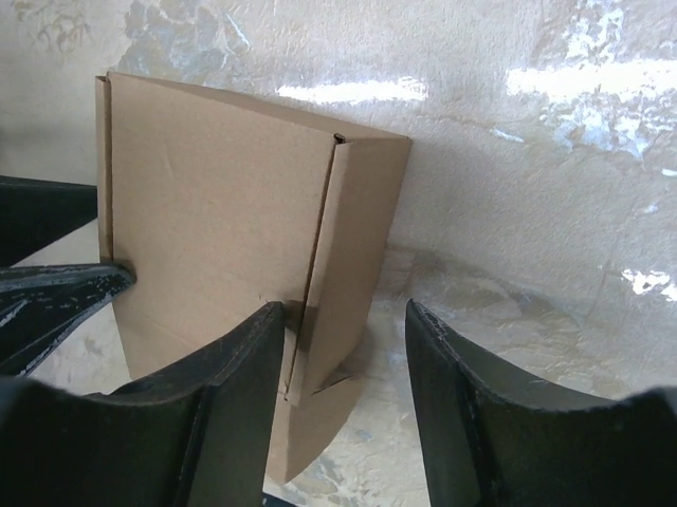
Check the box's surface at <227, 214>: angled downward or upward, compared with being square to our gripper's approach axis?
Up
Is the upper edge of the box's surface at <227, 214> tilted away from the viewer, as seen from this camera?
No
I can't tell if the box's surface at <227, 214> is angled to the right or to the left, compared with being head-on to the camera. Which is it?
Left
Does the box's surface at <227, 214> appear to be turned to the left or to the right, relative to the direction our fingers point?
Left
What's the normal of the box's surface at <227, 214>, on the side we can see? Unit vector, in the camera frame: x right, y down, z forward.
(-0.47, 0.26, -0.84)
